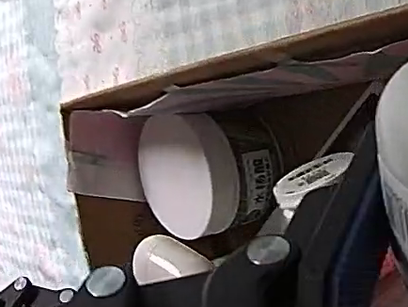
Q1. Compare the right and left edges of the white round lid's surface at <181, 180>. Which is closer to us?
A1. The right edge.

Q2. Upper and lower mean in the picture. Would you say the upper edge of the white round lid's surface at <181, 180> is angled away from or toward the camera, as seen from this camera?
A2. Toward the camera.

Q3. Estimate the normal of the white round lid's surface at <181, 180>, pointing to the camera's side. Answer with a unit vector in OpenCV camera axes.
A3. x=-0.76, y=0.15, z=-0.63

